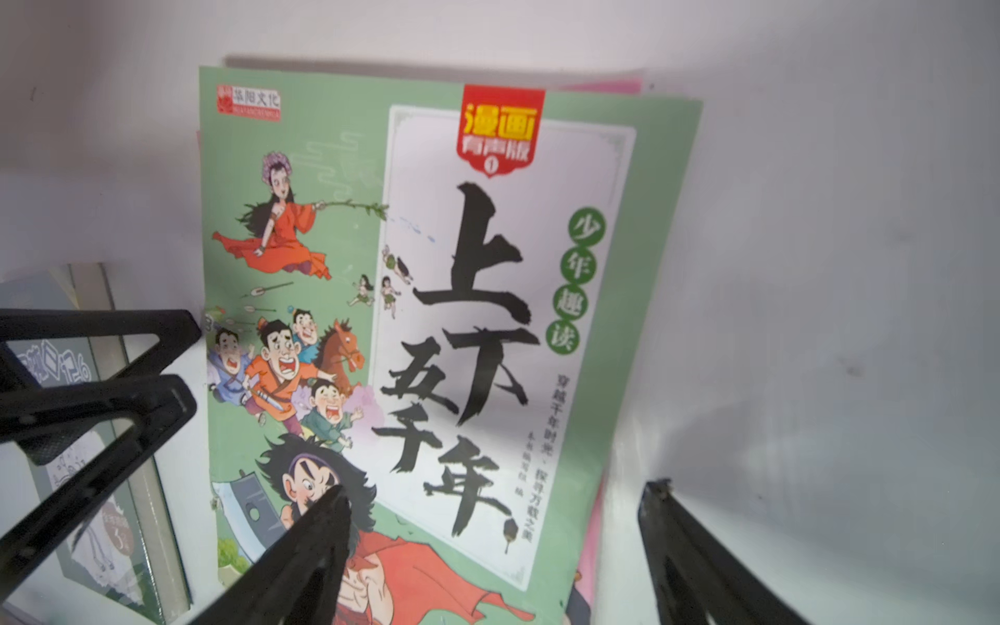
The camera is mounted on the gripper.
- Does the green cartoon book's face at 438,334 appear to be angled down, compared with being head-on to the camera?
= Yes
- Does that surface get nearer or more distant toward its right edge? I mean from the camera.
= Nearer
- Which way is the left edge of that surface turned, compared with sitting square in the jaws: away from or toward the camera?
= Away from the camera
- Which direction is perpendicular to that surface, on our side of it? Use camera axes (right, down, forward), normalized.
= [-0.35, 0.20, -0.92]
